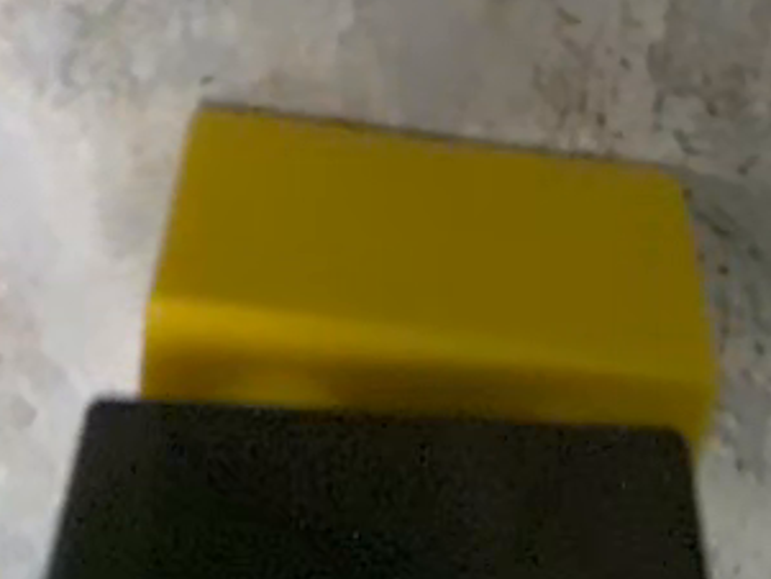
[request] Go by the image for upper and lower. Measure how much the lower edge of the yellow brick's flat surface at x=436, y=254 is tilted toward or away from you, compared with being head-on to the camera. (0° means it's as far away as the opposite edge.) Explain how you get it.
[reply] Normal (right, down, forward): [0.12, -0.68, -0.72]
Result: 45 deg toward me
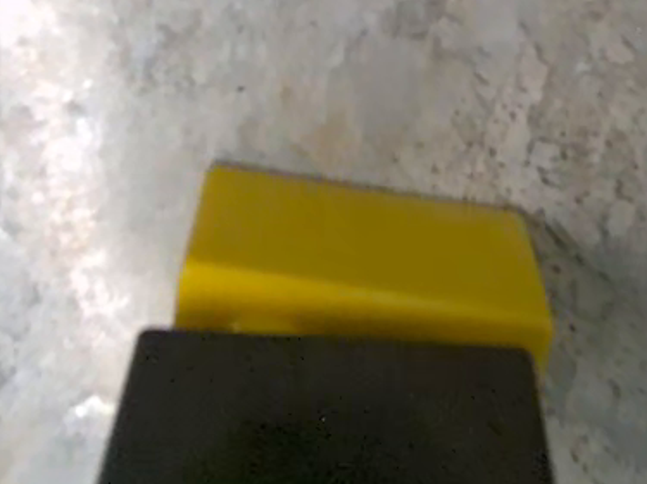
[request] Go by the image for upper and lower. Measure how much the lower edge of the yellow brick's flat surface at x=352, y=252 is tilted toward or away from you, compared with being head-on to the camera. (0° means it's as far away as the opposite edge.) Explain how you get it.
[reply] Normal (right, down, forward): [0.13, -0.82, -0.55]
Result: 56 deg toward me
